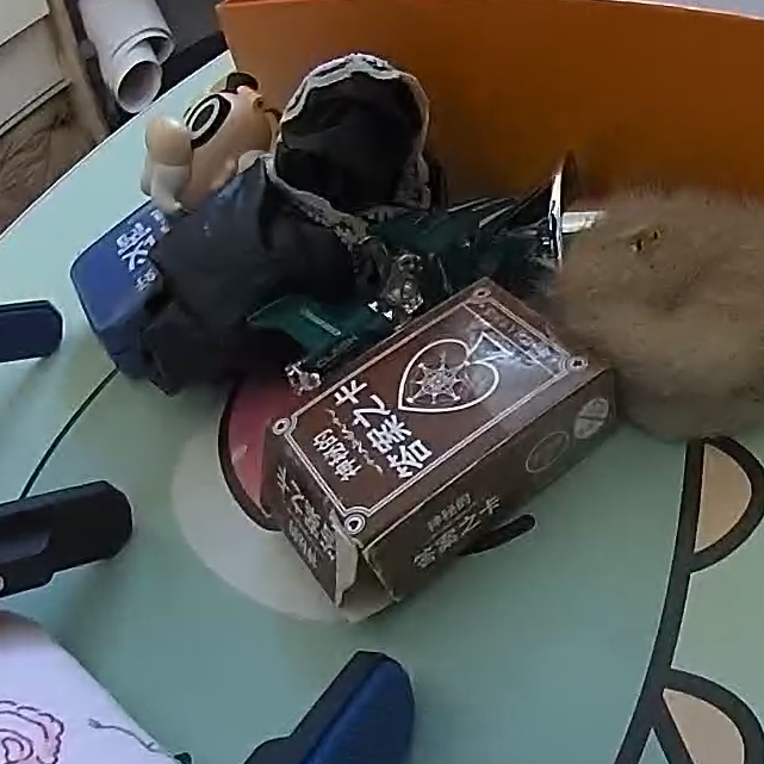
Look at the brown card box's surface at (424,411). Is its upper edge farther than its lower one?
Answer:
yes
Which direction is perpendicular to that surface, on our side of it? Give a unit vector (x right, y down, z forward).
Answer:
x=-0.31, y=-0.67, z=-0.68
